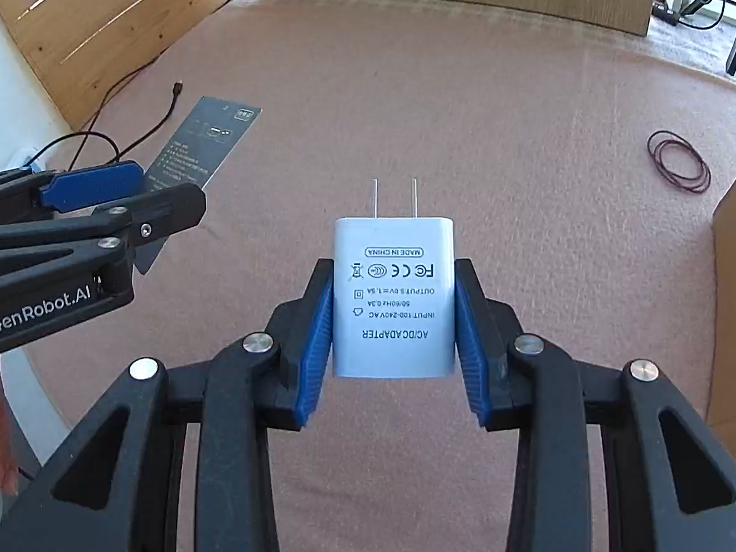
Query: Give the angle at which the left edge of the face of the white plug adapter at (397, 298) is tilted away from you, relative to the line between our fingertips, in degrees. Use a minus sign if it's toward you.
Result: 0
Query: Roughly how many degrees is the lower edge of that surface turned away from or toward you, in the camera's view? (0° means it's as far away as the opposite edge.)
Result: toward me by 6 degrees
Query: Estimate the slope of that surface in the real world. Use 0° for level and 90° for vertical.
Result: 17 degrees
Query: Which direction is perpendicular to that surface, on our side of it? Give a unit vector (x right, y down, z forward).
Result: x=-0.06, y=-0.17, z=-0.98
